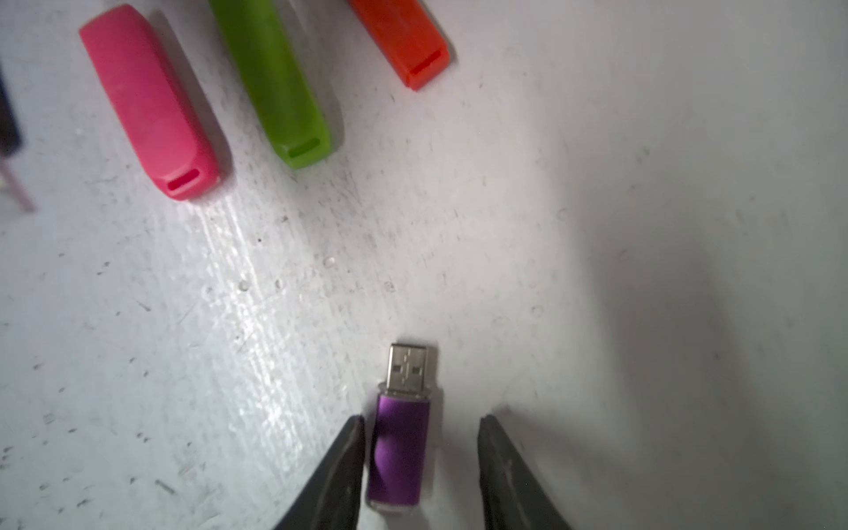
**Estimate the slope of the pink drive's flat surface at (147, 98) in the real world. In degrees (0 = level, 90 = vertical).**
3 degrees

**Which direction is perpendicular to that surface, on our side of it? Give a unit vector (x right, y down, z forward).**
x=0.05, y=-0.04, z=-1.00

